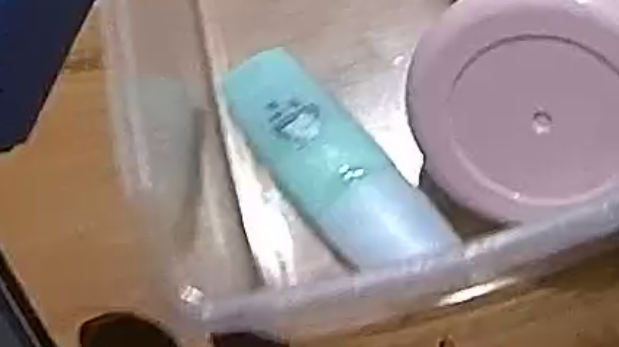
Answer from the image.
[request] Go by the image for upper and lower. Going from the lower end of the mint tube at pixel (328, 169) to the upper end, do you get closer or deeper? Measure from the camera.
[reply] Deeper
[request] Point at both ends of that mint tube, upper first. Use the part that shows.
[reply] (241, 61) and (421, 271)
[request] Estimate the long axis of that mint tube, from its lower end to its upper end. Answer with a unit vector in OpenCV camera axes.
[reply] [-0.57, -0.76, 0.31]
